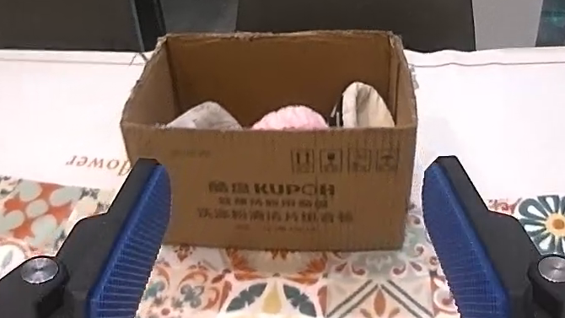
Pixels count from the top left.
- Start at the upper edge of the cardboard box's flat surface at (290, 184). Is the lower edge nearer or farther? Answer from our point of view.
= farther
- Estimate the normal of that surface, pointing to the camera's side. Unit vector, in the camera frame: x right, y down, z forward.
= (-0.09, 0.69, -0.72)
